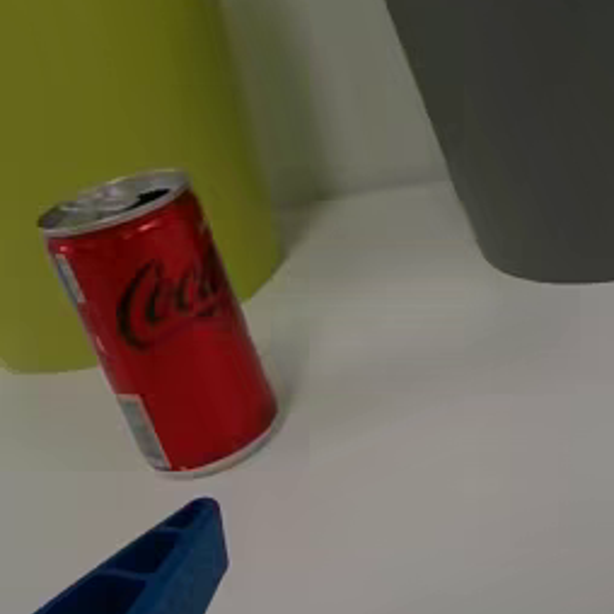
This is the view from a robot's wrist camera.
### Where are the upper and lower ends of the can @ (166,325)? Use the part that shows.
(110,182) and (221,466)

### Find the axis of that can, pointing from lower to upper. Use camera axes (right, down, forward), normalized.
x=-0.28, y=-0.88, z=-0.38

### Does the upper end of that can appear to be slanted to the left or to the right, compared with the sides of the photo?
Left

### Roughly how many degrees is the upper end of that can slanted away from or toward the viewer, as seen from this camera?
Toward by 21°

